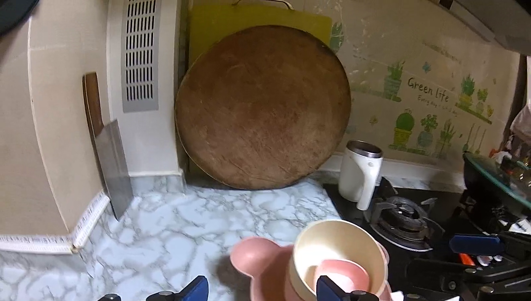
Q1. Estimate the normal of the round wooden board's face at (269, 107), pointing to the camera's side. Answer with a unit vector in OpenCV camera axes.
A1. x=0.24, y=0.40, z=-0.88

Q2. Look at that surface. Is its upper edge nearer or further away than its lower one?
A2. Nearer.

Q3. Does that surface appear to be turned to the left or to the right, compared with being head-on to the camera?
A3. Right.

